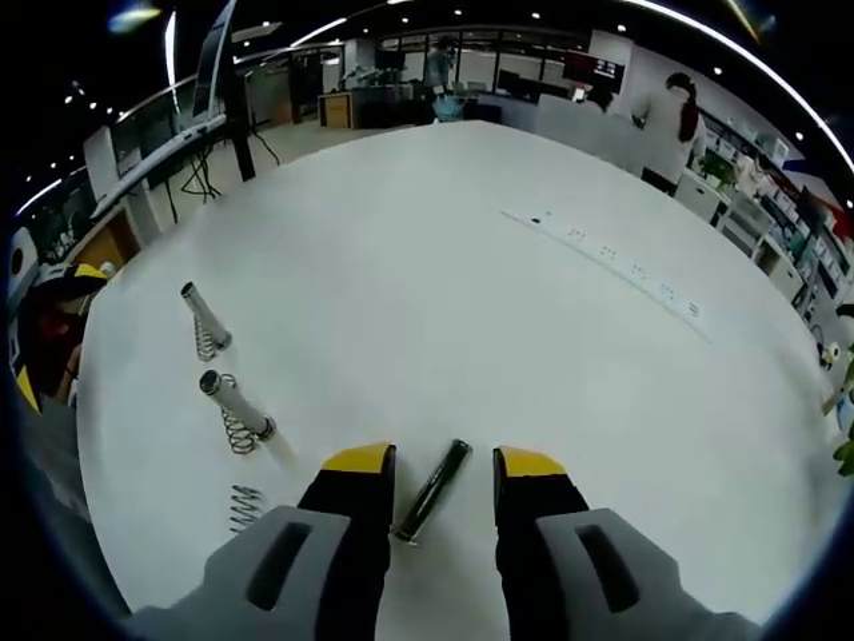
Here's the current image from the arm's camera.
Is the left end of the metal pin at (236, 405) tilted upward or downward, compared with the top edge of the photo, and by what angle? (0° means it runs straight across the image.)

40 degrees upward

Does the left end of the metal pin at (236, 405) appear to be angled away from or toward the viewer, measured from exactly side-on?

toward the viewer

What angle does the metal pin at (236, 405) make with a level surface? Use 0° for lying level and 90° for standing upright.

89 degrees

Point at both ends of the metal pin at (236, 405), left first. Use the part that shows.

(202, 375) and (273, 433)

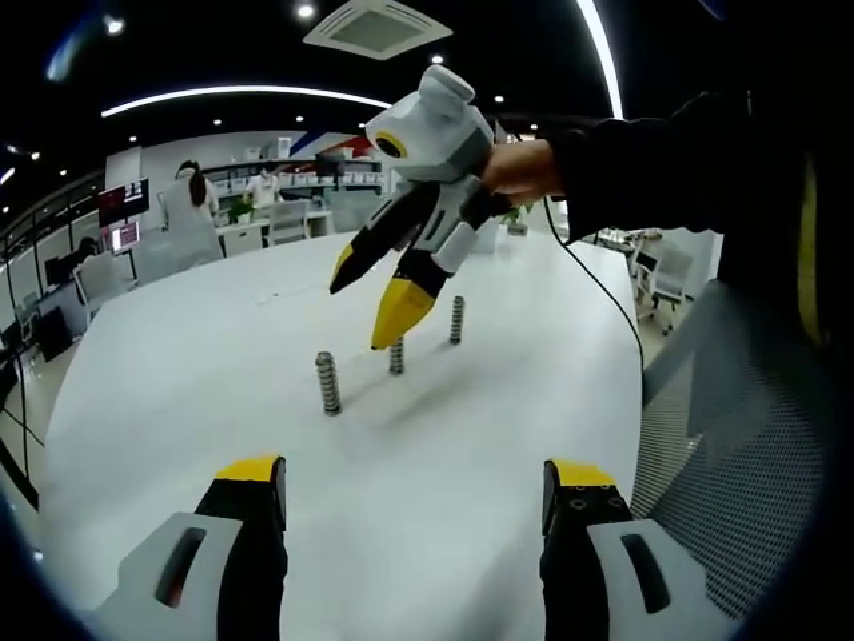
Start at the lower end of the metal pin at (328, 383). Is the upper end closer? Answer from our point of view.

yes

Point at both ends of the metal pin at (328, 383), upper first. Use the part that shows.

(323, 351) and (334, 414)

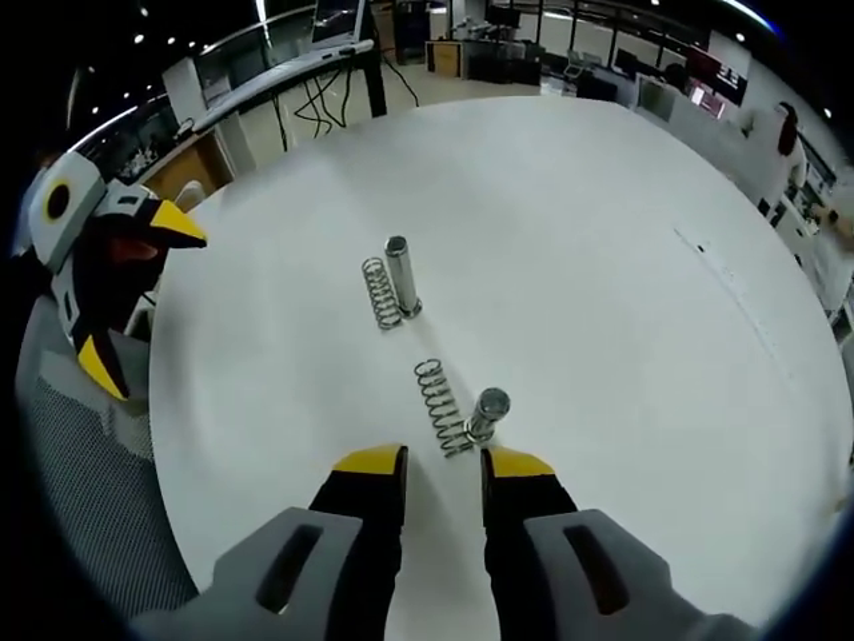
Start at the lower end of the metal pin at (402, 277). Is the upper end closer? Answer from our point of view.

yes

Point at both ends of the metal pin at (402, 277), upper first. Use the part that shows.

(393, 236) and (412, 318)

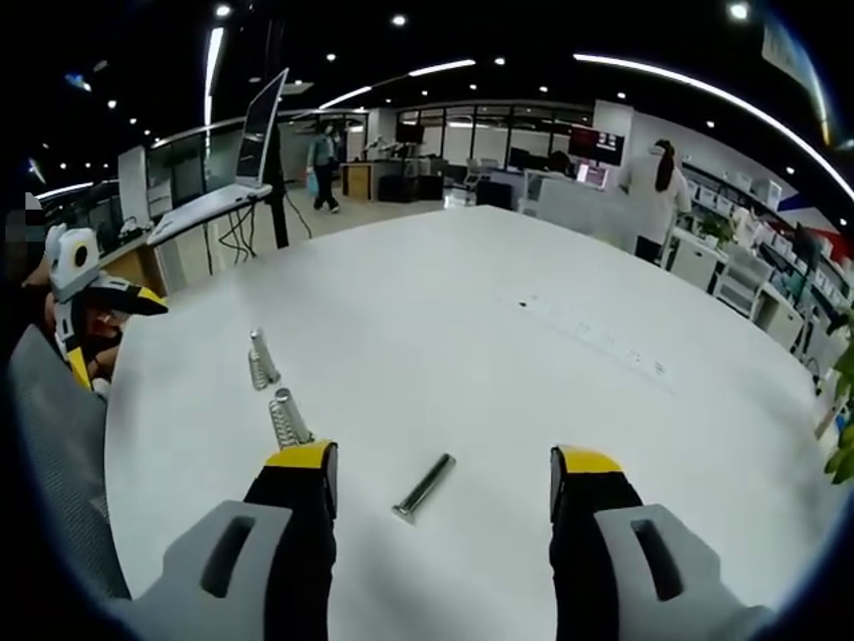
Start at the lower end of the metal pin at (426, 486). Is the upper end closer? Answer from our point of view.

no

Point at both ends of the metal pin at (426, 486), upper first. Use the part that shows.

(451, 456) and (399, 516)

